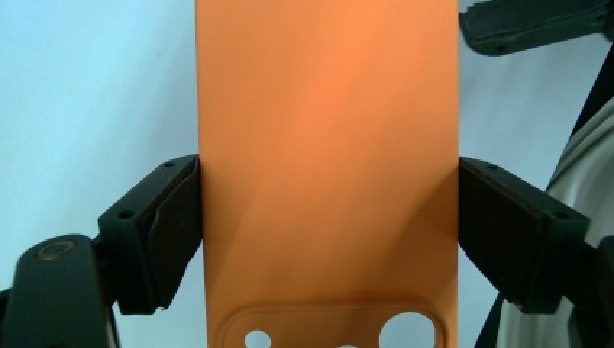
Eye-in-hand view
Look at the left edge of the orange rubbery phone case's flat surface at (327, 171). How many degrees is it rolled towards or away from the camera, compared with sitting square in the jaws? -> 1° towards.
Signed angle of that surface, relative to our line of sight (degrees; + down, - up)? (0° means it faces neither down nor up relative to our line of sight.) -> 3
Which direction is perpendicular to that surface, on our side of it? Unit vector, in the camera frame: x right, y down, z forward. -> (0.03, 0.05, -1.00)
